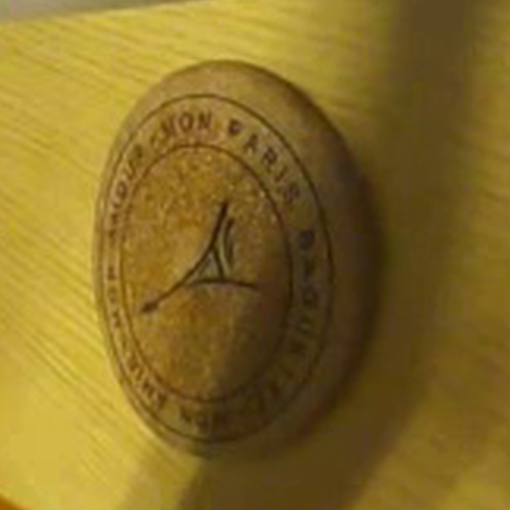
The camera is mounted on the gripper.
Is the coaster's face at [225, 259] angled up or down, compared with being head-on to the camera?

down

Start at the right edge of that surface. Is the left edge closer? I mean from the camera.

no

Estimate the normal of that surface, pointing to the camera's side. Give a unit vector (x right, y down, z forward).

(-0.76, 0.18, -0.62)

